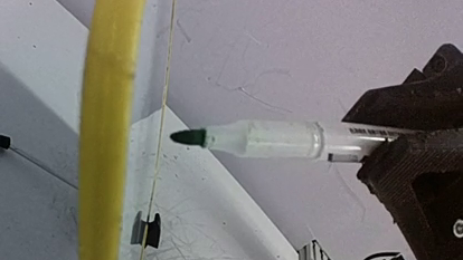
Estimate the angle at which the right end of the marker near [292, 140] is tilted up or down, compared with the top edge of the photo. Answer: Down by 1 deg
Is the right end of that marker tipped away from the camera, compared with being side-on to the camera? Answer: Yes
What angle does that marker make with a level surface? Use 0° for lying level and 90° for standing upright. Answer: 34 deg
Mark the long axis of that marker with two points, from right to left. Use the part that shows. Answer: [415, 143] and [170, 139]
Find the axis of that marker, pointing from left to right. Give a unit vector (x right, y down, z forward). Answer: [0.92, 0.00, 0.39]
